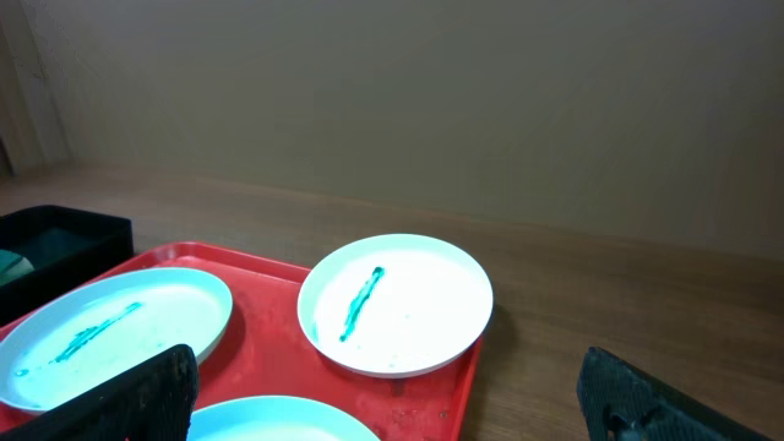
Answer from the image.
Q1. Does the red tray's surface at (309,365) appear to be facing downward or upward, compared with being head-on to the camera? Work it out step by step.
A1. Normal (right, down, forward): x=0.01, y=-0.90, z=-0.43
Result: Upward.

